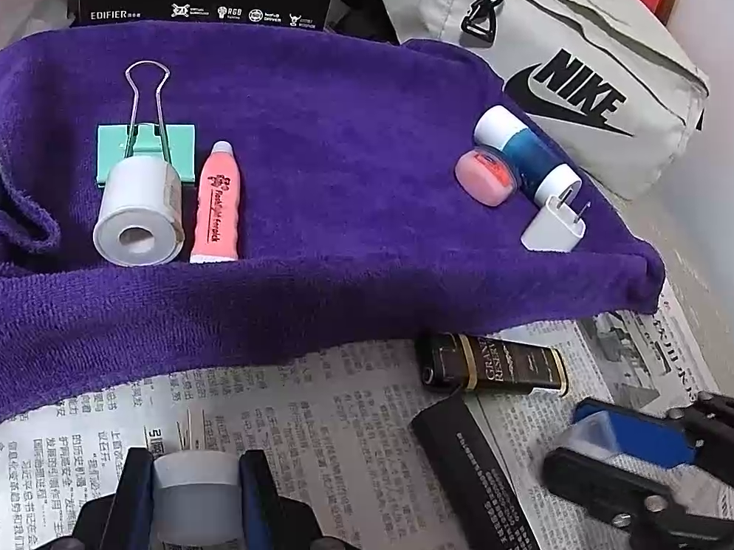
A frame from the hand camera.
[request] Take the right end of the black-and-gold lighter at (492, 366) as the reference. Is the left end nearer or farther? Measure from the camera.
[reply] Nearer
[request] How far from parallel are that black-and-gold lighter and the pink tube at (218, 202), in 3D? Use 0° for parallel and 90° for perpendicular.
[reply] 87 degrees
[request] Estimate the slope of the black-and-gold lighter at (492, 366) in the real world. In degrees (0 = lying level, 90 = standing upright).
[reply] 0 degrees
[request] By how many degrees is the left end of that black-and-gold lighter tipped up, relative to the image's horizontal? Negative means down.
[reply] 5
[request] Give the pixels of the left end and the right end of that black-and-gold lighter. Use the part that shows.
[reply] (413, 359) and (570, 373)
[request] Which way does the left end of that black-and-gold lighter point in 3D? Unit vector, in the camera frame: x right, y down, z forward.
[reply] (-0.91, -0.11, -0.41)
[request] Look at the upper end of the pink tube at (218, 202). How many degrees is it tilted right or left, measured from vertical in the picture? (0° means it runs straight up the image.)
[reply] 4 degrees right
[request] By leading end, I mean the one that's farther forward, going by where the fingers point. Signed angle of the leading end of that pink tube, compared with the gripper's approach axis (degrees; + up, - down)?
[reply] 43
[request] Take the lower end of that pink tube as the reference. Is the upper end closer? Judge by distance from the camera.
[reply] No
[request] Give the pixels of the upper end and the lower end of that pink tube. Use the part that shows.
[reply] (222, 141) and (213, 264)
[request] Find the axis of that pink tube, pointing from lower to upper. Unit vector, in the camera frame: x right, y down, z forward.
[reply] (-0.15, -0.75, 0.65)
